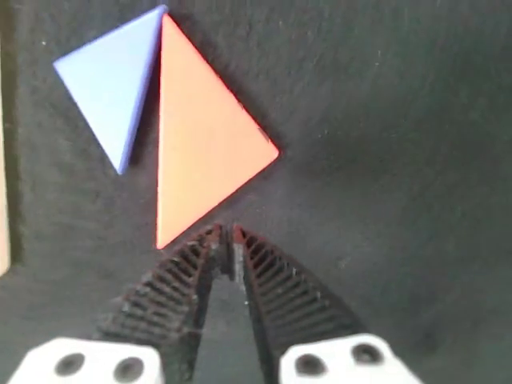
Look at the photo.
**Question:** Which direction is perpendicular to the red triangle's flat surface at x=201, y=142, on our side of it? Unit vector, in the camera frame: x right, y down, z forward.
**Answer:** x=0.05, y=0.33, z=-0.94

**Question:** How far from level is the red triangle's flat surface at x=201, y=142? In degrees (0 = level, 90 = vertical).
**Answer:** 1°

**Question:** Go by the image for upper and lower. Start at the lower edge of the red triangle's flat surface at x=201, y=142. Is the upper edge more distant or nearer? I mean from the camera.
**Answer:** nearer

